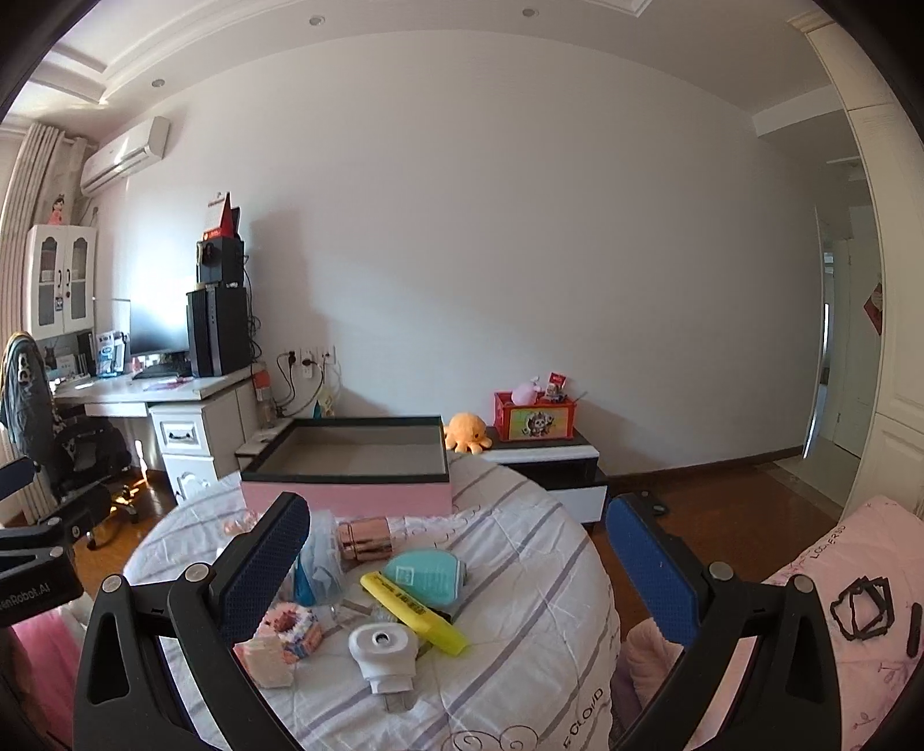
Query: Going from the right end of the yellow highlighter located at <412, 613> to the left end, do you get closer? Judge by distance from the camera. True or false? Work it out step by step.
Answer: Ends: left <365, 573>; right <462, 650>
Axis, right to left (right, down, forward): (-0.79, -0.34, 0.51)
Result: False.
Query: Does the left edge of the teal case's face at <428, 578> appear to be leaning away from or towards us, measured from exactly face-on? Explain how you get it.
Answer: Normal (right, down, forward): (-0.16, -0.56, -0.81)
Result: Away.
